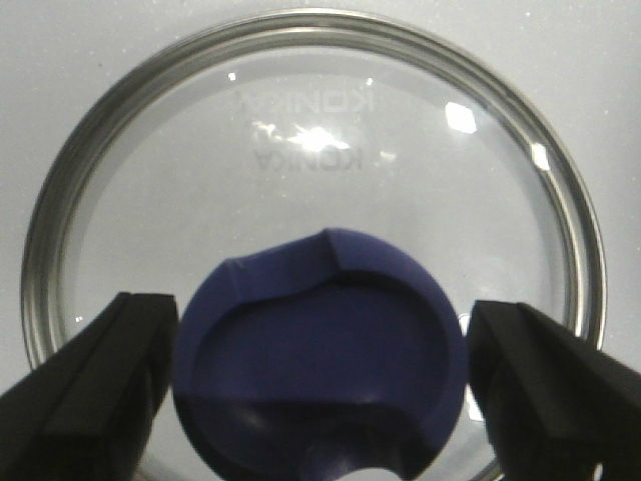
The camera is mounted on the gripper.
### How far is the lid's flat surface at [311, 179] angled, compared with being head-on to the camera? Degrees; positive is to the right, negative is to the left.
-2

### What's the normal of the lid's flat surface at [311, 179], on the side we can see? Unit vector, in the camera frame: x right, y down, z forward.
[-0.01, 0.15, -0.99]

